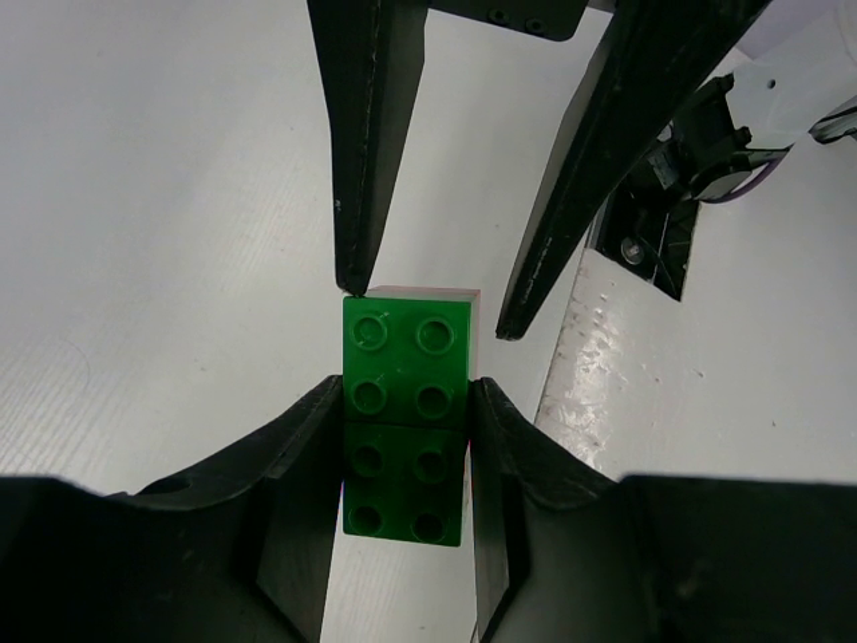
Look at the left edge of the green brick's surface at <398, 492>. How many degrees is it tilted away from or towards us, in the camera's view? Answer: 10° away from us
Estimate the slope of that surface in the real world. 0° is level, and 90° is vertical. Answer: 30°
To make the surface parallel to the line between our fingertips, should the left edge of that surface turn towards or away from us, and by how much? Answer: turn it 6° towards us
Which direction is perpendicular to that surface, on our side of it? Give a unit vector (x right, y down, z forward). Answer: [-0.11, -0.05, -0.99]
